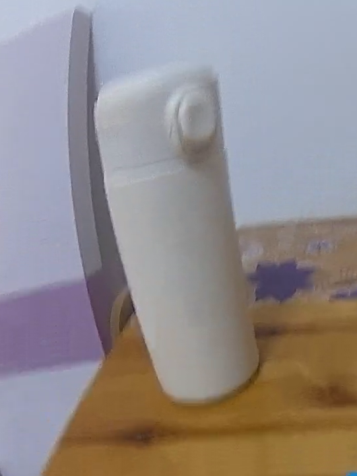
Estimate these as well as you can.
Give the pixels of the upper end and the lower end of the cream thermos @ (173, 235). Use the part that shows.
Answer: (144, 71) and (219, 399)
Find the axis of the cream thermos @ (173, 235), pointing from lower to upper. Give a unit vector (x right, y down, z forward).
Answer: [-0.24, -0.91, -0.34]
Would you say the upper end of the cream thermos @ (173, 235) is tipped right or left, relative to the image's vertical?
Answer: left
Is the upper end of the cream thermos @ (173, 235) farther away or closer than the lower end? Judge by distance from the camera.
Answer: closer
